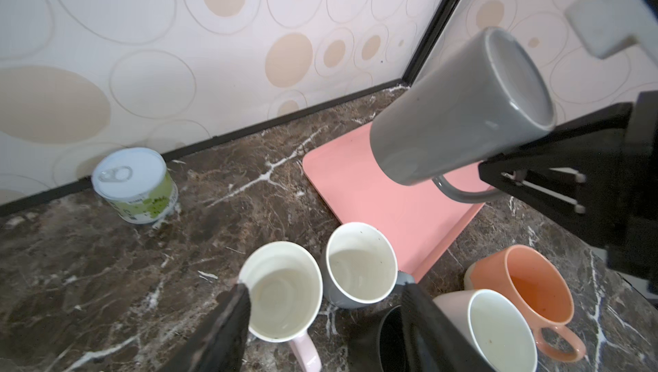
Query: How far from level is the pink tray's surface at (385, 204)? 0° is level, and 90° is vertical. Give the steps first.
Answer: Normal (right, down, forward): x=0.22, y=-0.52, z=-0.82
Up: x=0.22, y=-0.52, z=-0.82
Result: 0°.
